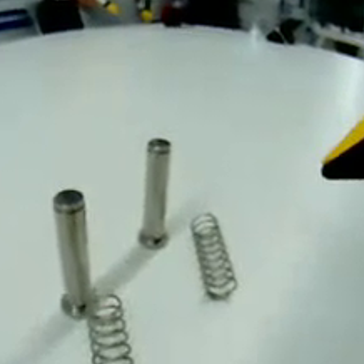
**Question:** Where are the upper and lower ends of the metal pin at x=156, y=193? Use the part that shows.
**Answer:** x=159, y=139 and x=151, y=248

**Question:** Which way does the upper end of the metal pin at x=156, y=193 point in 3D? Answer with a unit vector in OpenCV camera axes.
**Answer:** (0.10, -0.86, -0.51)

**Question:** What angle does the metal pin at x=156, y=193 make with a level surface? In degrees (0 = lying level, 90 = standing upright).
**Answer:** 89 deg

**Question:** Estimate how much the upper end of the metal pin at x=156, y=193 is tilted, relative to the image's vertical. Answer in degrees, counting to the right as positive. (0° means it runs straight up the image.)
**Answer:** 4

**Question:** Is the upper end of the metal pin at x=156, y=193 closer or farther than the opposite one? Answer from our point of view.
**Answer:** closer

